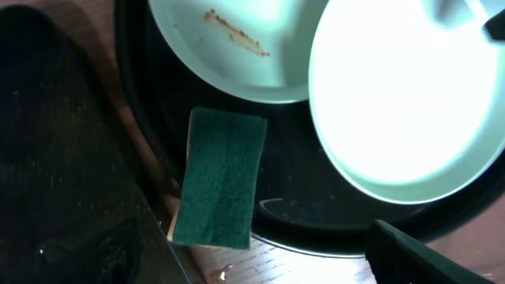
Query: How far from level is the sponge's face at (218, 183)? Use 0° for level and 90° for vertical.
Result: 13 degrees.
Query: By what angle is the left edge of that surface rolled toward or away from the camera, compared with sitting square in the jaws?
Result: Toward by 8 degrees.
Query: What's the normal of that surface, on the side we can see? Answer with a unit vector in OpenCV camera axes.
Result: (0.14, -0.17, -0.98)
